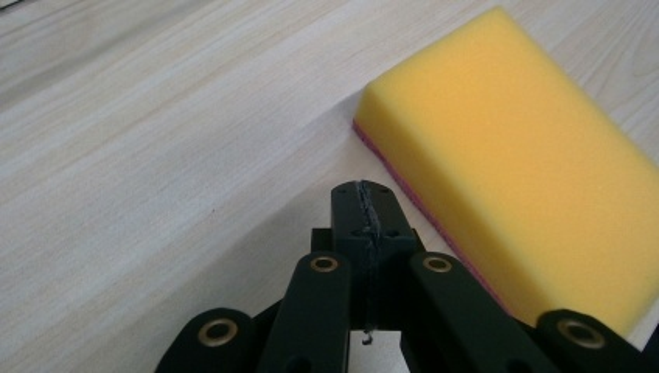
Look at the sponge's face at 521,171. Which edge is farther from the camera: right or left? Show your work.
Normal (right, down, forward): x=0.15, y=-0.28, z=-0.95
Result: The right edge
